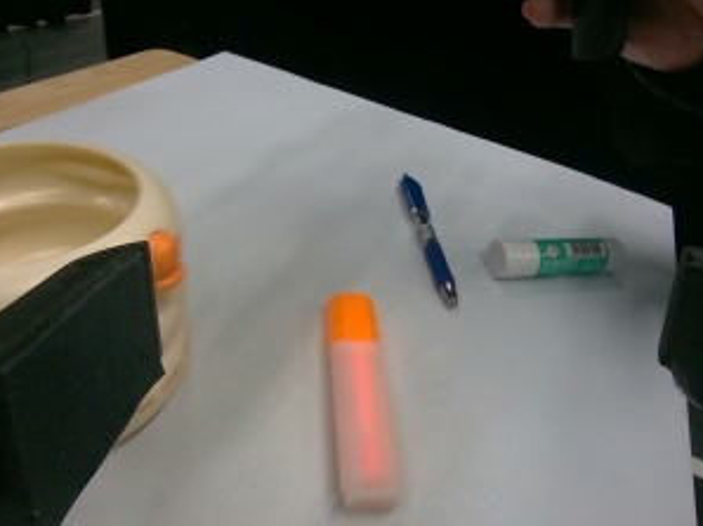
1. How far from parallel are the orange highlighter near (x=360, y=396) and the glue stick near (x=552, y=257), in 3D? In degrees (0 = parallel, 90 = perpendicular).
83°
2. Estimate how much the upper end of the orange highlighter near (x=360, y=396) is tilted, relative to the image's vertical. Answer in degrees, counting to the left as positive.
7
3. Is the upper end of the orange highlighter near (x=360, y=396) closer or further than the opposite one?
further
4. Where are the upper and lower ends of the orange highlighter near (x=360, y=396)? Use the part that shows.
(x=348, y=292) and (x=373, y=512)
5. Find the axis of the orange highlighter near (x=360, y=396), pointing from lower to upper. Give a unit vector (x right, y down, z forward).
[-0.09, -0.67, 0.74]
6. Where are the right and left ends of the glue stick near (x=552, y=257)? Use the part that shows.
(x=623, y=253) and (x=486, y=260)
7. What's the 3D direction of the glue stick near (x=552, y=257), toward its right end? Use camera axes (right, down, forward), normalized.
[0.97, -0.04, 0.24]
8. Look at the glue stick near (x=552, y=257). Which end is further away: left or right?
the right end
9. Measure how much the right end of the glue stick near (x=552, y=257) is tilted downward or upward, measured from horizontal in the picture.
upward by 3°
